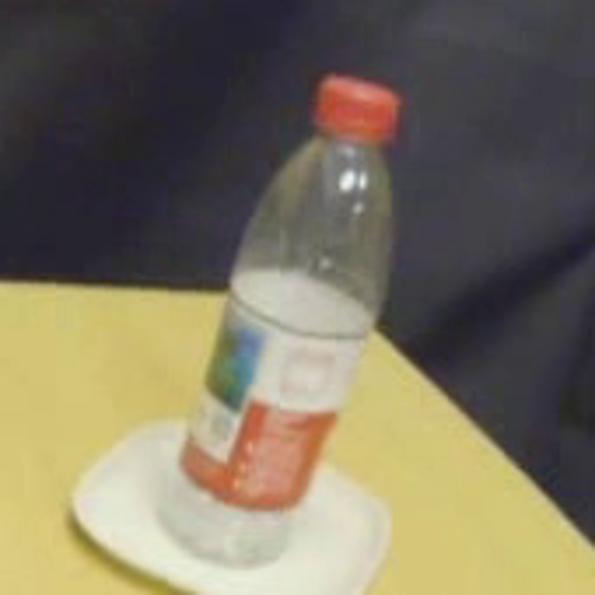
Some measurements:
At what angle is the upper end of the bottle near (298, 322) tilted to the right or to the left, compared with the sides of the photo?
17 degrees to the right
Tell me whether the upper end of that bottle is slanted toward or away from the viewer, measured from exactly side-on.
toward the viewer
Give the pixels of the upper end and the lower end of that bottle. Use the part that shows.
(362, 79) and (211, 560)
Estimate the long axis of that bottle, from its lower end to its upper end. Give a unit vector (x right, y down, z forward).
[0.27, -0.94, -0.21]
